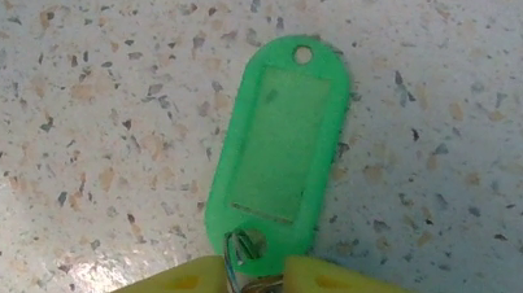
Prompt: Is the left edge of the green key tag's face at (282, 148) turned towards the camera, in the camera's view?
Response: Nope

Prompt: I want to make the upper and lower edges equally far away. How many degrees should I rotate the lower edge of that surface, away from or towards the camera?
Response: 0 deg

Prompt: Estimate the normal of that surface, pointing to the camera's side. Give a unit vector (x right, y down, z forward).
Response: (-0.20, 0.00, -0.98)

